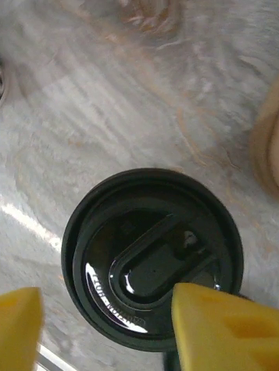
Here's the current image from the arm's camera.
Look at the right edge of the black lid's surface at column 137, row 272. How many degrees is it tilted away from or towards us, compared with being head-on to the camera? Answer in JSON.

{"direction": "towards", "degrees": 4}

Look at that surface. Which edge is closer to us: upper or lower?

Upper

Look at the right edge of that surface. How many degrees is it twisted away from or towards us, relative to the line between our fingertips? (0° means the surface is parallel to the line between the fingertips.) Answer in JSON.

{"direction": "towards", "degrees": 9}

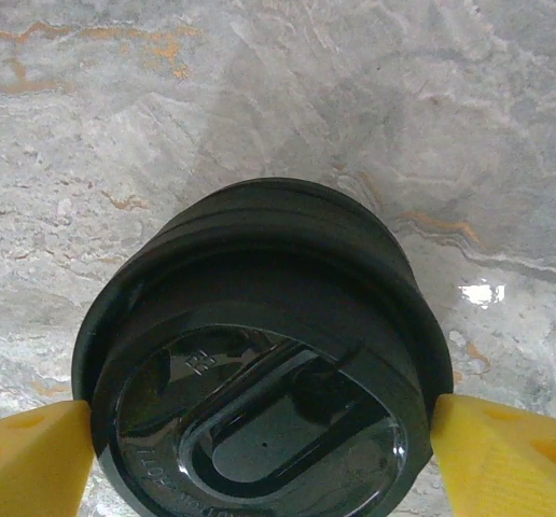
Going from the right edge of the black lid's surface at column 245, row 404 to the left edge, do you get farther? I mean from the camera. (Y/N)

Y

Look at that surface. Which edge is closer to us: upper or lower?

Upper

